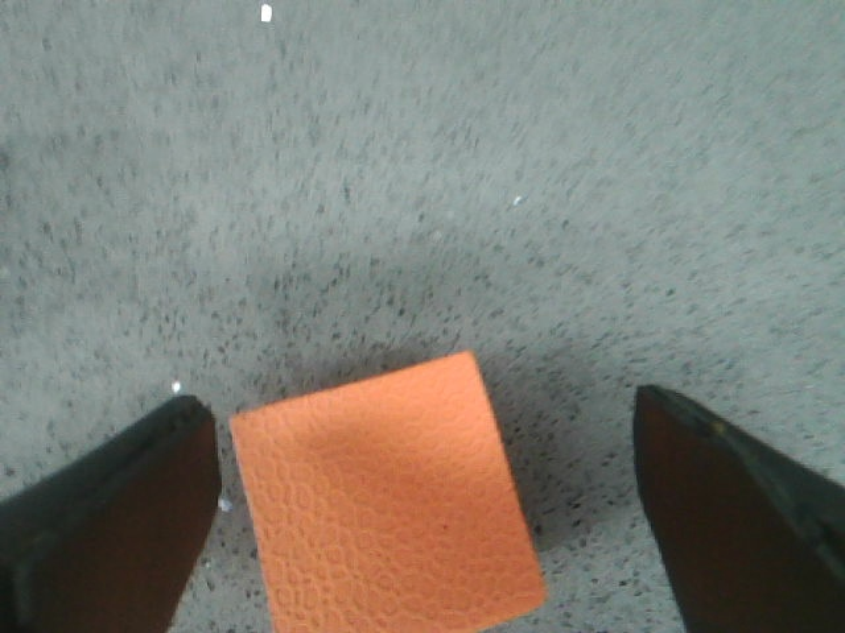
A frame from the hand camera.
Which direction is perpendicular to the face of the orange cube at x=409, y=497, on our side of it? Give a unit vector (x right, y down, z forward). x=0.12, y=-0.34, z=-0.93
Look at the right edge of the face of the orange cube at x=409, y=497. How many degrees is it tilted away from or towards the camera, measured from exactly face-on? 6° away
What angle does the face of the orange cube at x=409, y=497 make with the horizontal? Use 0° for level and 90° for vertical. 2°
